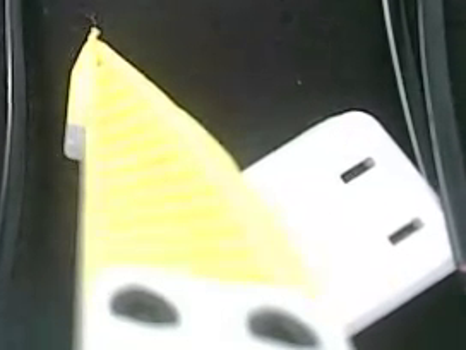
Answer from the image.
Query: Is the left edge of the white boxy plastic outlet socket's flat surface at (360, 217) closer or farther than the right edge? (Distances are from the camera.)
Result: Closer
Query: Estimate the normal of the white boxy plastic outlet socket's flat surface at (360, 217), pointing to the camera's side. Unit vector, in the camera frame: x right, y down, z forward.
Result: [0.21, -0.11, -0.97]
